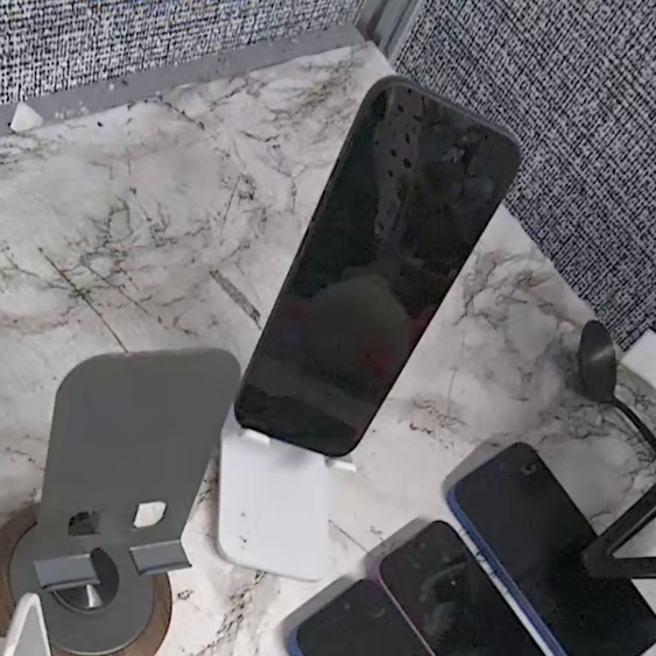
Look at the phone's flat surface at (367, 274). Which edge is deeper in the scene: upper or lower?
lower

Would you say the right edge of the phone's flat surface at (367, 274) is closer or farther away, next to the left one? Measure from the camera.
farther away

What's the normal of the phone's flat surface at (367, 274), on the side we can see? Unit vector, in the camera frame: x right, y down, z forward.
x=0.14, y=0.45, z=-0.88

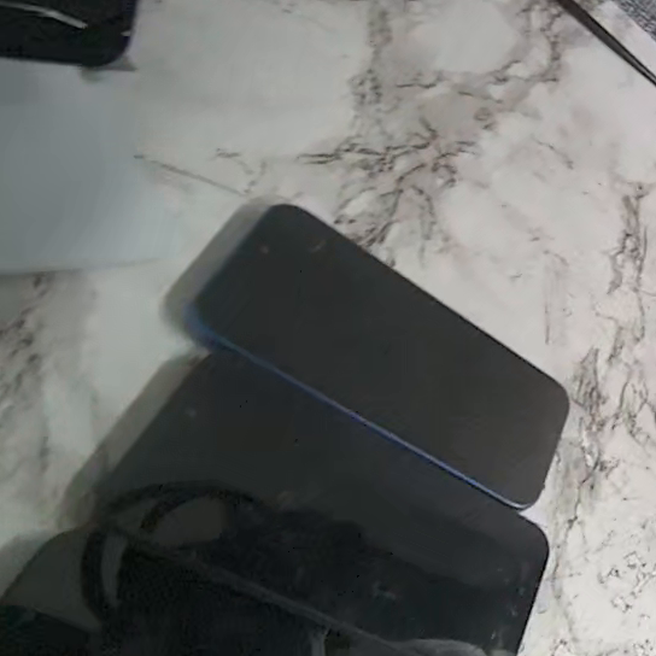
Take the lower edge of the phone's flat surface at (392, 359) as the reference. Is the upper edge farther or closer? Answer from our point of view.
farther

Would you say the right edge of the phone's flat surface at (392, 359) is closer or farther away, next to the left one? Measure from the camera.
farther away

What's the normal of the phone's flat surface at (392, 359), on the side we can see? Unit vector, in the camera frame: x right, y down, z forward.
x=0.36, y=-0.46, z=-0.81

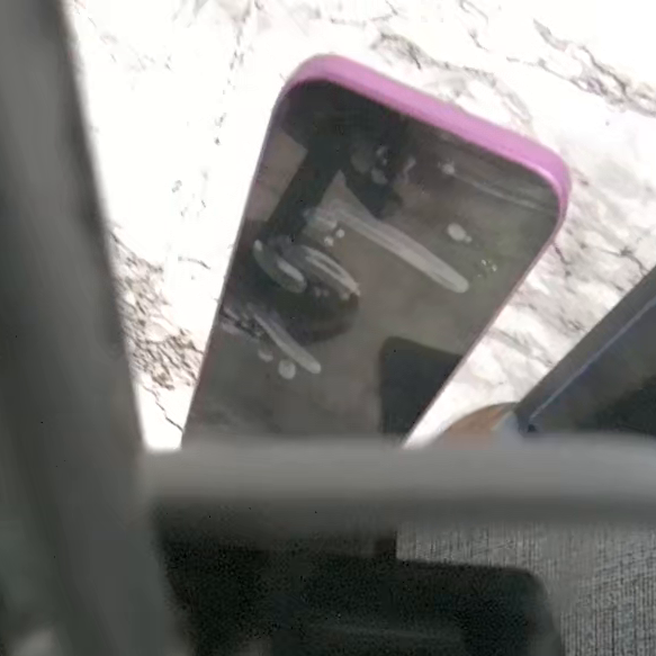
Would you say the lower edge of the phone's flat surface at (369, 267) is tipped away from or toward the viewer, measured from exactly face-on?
away

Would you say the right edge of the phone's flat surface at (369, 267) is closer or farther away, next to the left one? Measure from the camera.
closer

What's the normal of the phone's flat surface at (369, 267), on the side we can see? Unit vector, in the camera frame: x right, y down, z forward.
x=-0.31, y=0.61, z=-0.72

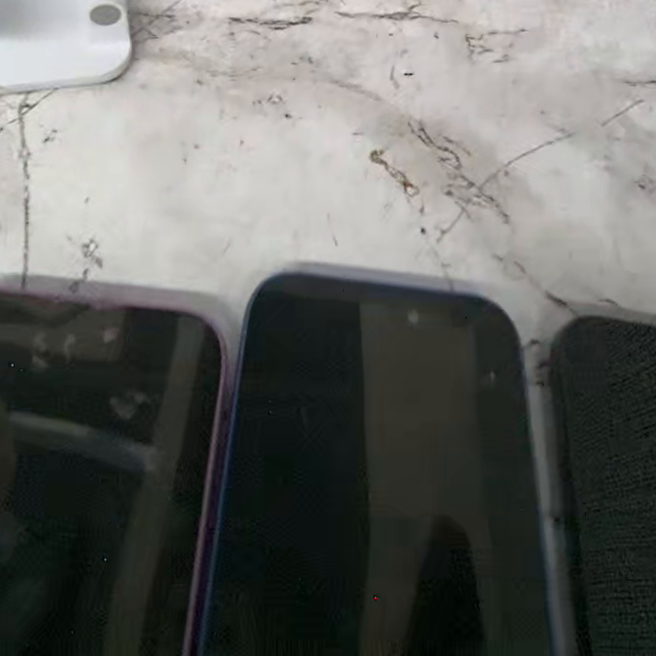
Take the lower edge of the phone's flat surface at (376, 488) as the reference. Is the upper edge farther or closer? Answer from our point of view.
farther

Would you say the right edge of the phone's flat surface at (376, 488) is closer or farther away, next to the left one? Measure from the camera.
farther away

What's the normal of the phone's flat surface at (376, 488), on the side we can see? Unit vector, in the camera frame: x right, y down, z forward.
x=0.15, y=-0.33, z=-0.93

